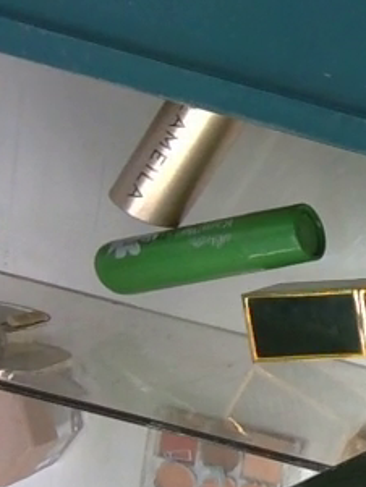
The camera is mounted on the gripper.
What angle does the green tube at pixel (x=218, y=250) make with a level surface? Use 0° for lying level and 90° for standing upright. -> 1 degree.
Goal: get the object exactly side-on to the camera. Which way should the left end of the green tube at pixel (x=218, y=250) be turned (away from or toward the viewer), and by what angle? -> Turn it 34 degrees toward the viewer.
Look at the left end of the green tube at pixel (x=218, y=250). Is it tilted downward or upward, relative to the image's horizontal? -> Downward.
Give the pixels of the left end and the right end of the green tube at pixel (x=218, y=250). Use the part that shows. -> (x=97, y=273) and (x=323, y=229)
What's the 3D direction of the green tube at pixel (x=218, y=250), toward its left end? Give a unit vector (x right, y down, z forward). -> x=-0.79, y=0.21, z=0.58
